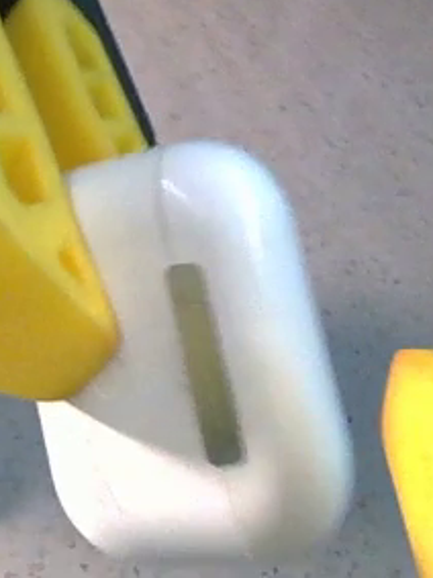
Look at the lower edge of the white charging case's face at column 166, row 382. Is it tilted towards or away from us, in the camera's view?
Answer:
away
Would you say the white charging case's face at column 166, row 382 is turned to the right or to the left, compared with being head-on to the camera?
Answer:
left
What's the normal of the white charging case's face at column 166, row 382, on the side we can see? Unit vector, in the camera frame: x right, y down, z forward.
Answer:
x=-0.23, y=0.17, z=-0.96
